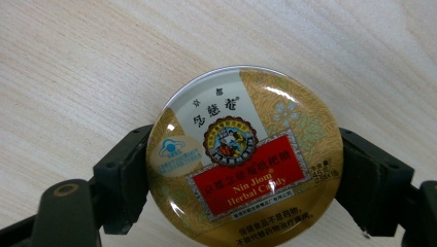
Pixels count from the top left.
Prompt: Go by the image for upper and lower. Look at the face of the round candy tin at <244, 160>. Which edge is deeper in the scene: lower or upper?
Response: lower

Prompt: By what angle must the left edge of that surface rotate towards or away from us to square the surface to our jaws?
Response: 0°

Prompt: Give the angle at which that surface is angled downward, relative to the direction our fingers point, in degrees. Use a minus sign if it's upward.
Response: -5

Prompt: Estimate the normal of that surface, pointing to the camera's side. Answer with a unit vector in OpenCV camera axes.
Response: x=0.01, y=0.22, z=-0.98

